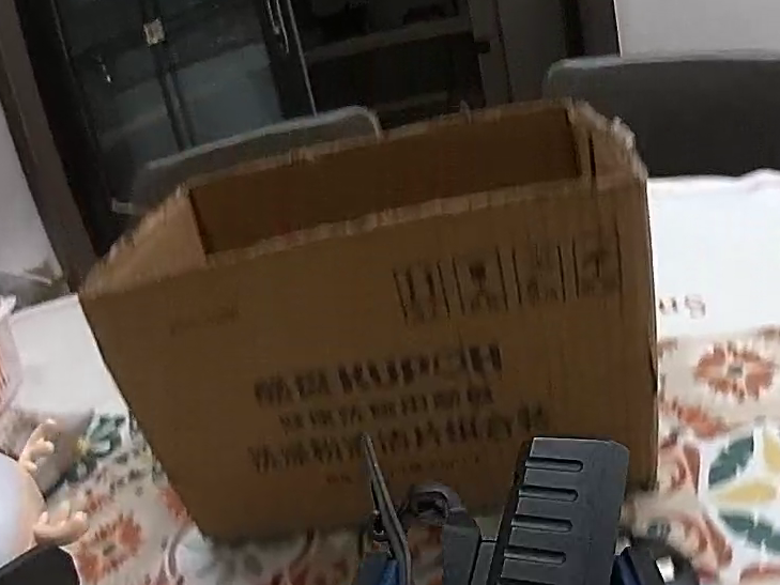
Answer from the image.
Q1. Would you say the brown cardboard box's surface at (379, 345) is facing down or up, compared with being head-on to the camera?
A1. down

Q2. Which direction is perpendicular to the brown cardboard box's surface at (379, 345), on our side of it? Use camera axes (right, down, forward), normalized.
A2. x=-0.09, y=0.47, z=-0.88

